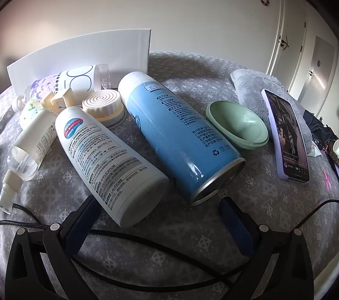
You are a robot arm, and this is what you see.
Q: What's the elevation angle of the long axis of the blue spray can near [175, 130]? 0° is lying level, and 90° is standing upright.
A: 2°
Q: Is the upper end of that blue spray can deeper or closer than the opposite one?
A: Deeper
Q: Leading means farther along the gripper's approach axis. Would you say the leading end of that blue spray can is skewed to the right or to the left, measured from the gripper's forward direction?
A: To the left
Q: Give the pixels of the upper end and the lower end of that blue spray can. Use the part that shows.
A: [124, 76] and [221, 188]
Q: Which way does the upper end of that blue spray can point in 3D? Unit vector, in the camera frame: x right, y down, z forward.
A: [-0.51, -0.70, 0.50]
